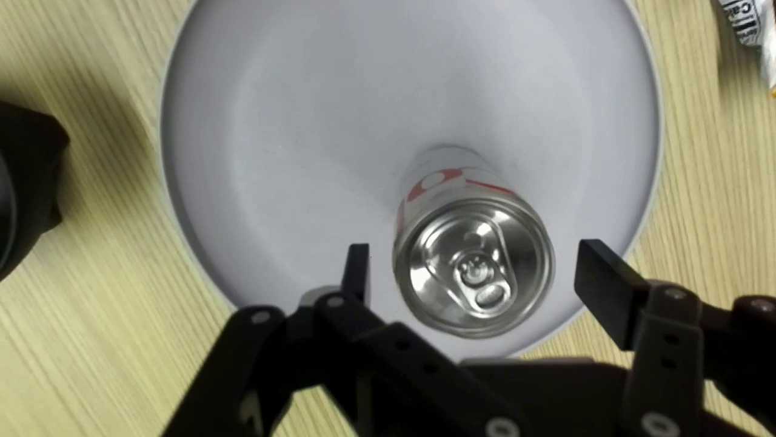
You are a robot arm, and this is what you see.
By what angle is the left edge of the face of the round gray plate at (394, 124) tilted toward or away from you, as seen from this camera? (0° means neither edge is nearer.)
2 deg away from me
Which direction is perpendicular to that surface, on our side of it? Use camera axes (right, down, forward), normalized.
(-0.05, 0.29, -0.95)
